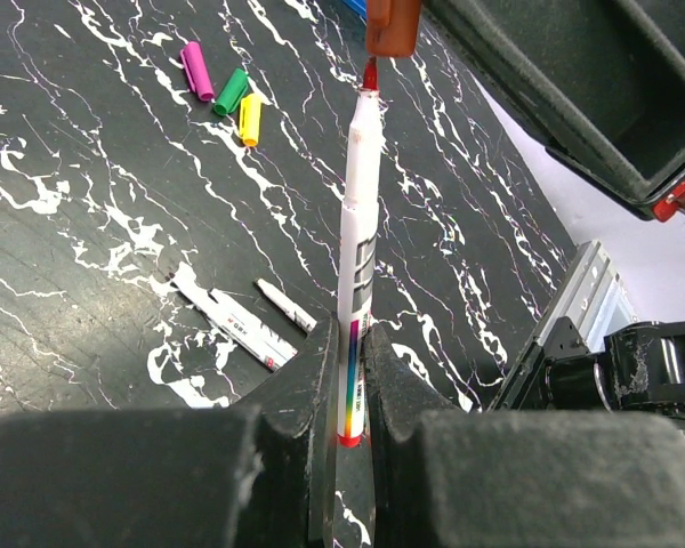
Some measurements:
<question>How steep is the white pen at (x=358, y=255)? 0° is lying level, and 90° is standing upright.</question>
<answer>41°</answer>
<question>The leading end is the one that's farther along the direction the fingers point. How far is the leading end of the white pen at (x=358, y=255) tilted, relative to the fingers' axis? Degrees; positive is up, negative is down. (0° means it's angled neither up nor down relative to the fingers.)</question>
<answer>69</answer>
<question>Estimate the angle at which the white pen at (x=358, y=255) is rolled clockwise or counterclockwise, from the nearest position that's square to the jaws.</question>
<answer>clockwise by 4°</answer>
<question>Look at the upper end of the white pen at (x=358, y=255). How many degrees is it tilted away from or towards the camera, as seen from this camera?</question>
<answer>towards by 32°</answer>
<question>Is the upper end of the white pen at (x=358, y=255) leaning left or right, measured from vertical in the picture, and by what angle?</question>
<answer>right by 4°</answer>
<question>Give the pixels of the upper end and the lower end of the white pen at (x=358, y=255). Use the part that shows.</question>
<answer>(x=371, y=57) and (x=344, y=446)</answer>
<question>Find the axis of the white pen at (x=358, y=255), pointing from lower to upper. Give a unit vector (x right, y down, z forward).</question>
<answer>[0.05, -0.88, -0.48]</answer>
